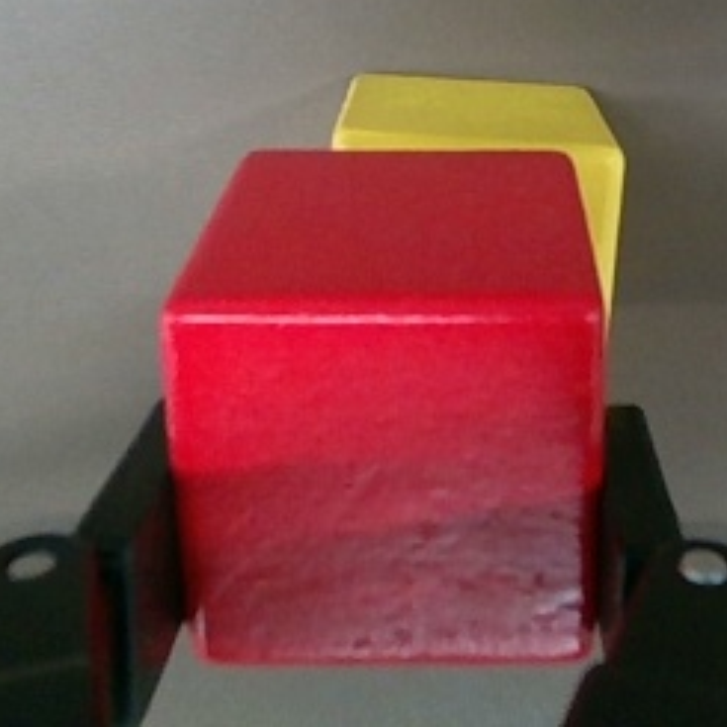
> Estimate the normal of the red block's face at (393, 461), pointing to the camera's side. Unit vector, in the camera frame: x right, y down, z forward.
(-0.09, 0.47, -0.88)
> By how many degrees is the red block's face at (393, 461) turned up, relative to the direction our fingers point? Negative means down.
-6
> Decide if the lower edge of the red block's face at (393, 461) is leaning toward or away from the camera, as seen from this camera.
away from the camera
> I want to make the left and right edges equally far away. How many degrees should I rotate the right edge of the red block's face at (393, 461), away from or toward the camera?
turn it 4 degrees away from the camera
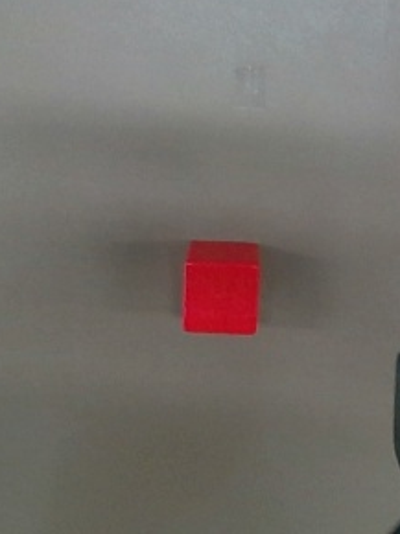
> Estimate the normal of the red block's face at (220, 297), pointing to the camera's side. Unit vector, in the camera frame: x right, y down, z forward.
(-0.05, 0.28, -0.96)
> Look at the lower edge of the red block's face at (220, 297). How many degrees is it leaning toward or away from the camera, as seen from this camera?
18 degrees away from the camera
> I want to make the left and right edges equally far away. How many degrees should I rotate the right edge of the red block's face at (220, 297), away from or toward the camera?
turn it 1 degree away from the camera
